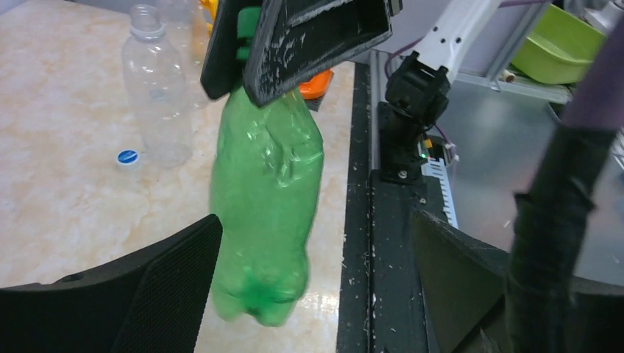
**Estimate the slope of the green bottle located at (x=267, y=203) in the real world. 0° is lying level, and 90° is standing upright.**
50°.

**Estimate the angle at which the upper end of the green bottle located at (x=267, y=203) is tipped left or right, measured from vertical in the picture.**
Right by 3°.

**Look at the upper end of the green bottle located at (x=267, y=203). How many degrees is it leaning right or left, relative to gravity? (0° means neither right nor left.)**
Left by 2°.

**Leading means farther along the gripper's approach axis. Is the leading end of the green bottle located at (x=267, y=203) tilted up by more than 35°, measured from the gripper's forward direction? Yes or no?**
Yes.

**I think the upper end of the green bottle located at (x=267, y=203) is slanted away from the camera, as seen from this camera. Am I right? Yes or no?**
No.

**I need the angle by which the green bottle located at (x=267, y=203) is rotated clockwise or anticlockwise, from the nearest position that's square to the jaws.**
Clockwise by 6°.

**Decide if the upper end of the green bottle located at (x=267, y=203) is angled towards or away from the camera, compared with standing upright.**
Away.

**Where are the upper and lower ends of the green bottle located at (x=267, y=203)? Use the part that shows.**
(x=274, y=88) and (x=261, y=326)

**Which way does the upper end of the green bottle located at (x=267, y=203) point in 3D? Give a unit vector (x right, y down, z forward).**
(0.08, -0.98, -0.19)

